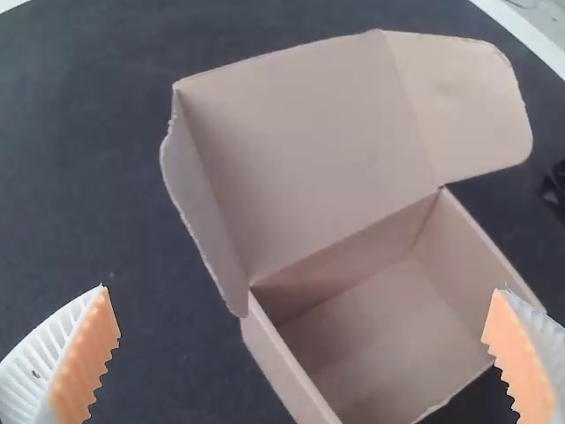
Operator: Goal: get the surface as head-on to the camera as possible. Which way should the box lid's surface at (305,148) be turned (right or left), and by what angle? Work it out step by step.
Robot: Normal (right, down, forward): (0.41, 0.06, -0.91)
Result: turn it 27 degrees left
